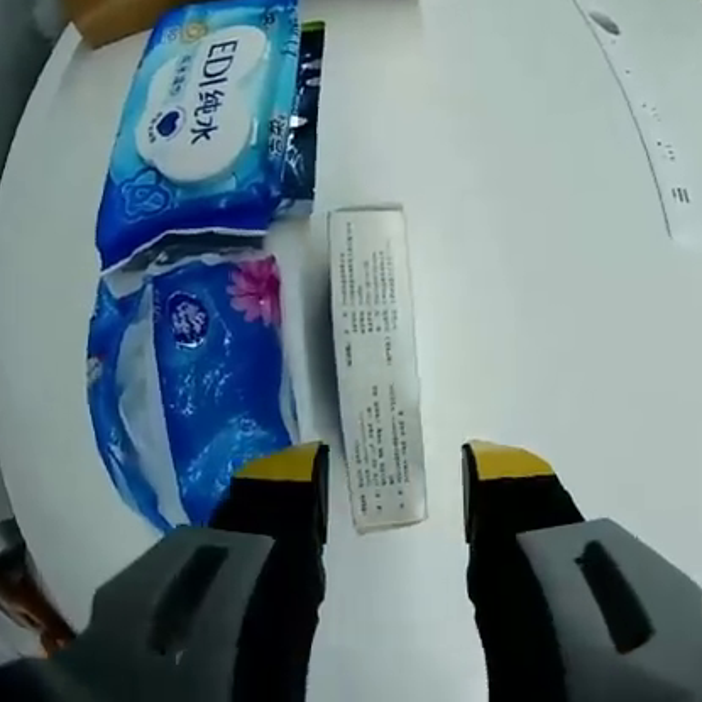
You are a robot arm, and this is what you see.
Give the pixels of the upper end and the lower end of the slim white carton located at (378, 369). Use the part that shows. (368, 206) and (391, 530)
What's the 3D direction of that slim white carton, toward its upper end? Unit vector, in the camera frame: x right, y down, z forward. [-0.06, -1.00, -0.02]
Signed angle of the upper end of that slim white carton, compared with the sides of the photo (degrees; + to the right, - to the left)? -4
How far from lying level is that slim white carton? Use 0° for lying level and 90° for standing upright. 0°
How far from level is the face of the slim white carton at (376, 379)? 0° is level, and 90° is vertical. 3°
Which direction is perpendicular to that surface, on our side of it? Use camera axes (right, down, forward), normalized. [0.06, 0.02, -1.00]
